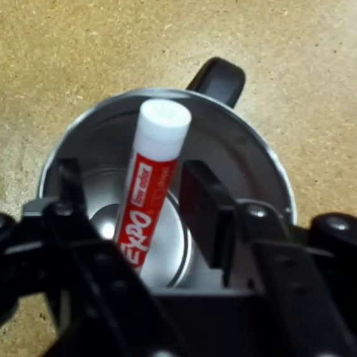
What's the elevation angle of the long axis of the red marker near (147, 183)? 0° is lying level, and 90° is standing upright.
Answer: 53 deg.
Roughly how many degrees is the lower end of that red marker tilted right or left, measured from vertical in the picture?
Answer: Left by 15 deg.
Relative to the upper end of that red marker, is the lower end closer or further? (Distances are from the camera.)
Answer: Further.
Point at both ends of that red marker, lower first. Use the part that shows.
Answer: (125, 268) and (169, 100)
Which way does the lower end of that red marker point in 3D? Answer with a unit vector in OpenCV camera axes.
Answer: (-0.24, 0.77, 0.59)
